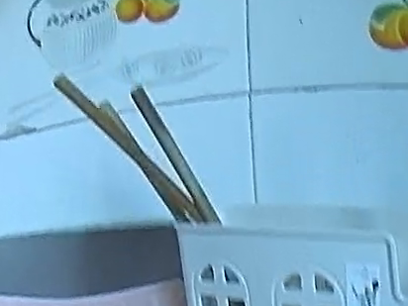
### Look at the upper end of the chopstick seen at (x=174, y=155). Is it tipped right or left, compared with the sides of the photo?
left

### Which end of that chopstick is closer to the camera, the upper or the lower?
upper

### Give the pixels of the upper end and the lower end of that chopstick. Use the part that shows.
(x=135, y=87) and (x=214, y=224)

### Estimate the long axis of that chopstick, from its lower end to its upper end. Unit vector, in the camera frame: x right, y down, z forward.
x=-0.48, y=-0.86, z=-0.18

